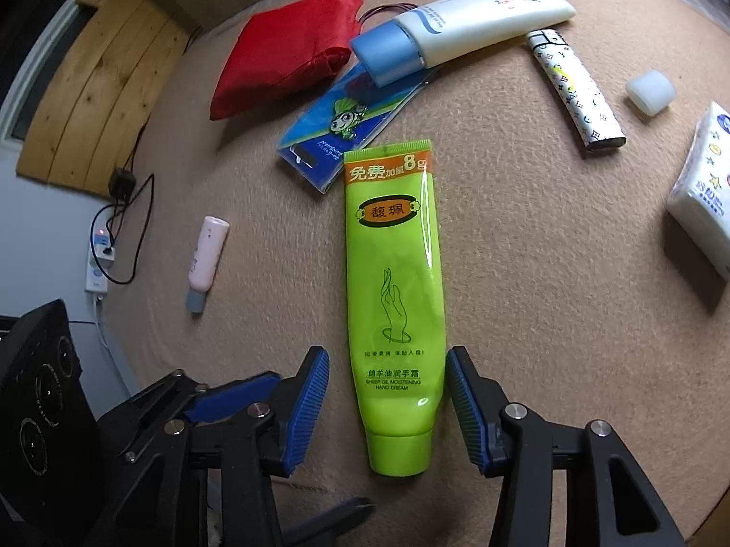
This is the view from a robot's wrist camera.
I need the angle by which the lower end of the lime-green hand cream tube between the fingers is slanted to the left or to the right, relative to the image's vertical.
right by 4°
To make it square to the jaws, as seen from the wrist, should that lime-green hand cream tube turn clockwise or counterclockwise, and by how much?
turn it CW by 4°
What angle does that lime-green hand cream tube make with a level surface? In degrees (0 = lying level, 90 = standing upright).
3°
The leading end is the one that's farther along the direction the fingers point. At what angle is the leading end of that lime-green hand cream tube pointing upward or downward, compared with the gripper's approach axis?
up by 64°
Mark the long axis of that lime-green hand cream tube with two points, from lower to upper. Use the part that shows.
(405, 476) and (381, 141)
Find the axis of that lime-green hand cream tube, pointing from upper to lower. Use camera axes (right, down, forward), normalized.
[0.05, 0.98, -0.21]
